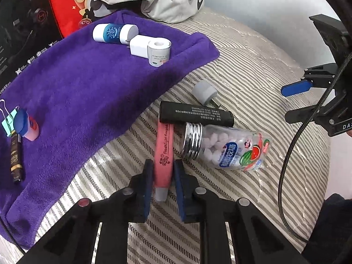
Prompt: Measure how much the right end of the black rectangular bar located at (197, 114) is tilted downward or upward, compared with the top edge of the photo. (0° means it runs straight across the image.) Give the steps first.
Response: Ends: right (234, 119); left (159, 111)
Result: 6° downward

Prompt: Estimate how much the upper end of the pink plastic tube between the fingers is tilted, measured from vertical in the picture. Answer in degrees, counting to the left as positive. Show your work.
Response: Ends: upper (166, 118); lower (161, 202)
Result: -3

